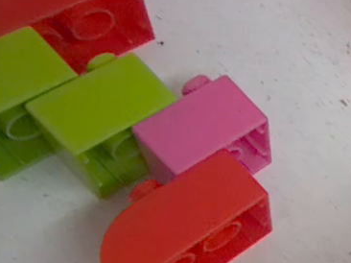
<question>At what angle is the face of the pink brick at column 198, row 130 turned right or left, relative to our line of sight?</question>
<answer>left by 7 degrees</answer>
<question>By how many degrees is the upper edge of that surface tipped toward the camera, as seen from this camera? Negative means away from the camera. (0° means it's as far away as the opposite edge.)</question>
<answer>-29</answer>
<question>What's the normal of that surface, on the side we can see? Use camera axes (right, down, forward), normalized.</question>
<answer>(-0.13, -0.48, -0.87)</answer>
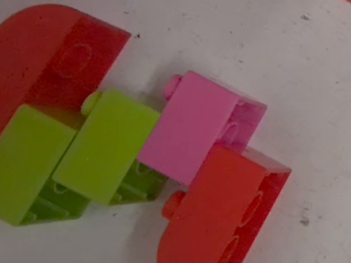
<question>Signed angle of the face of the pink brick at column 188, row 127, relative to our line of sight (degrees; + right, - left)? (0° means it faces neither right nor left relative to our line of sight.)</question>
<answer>-24</answer>
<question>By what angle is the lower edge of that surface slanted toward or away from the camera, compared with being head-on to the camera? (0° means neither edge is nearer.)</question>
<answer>toward by 6 degrees</answer>
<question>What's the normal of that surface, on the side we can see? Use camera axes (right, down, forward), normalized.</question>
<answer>(-0.42, -0.09, -0.90)</answer>
